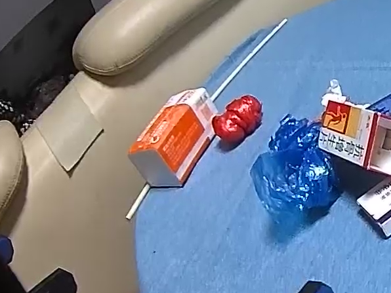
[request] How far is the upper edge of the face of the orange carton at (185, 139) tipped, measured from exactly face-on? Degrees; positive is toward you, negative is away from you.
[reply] -6
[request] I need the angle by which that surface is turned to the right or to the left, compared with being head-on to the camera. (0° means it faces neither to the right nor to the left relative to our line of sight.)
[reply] right by 38 deg
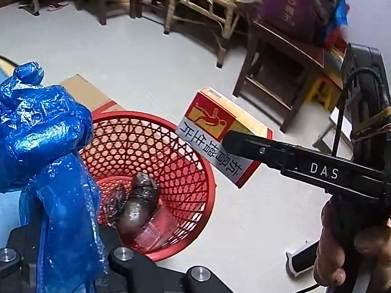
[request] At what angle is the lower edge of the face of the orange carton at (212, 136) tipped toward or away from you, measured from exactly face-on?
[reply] away by 15 deg
